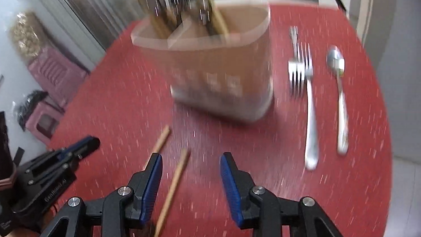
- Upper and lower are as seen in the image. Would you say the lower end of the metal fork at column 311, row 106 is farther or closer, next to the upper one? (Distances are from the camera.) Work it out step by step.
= Ends: lower column 309, row 170; upper column 303, row 44
Axis, upper to lower (right, down, forward): (-0.25, 0.89, -0.39)
Result: Closer.
